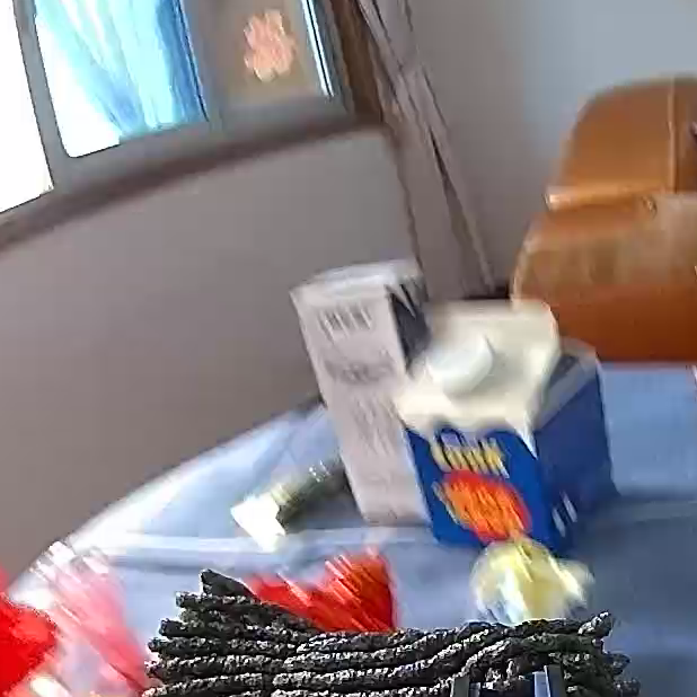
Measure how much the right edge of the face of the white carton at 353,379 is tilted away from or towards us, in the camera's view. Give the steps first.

Normal (right, down, forward): x=-0.50, y=0.36, z=-0.79
Result: 32° towards

